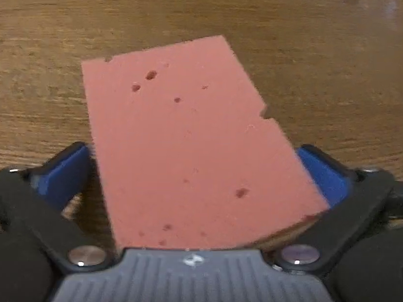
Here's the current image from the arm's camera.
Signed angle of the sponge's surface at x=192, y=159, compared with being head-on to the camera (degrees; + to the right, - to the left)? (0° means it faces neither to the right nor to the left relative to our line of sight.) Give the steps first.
Normal (right, down, forward): x=0.02, y=-0.55, z=-0.84
Result: 0
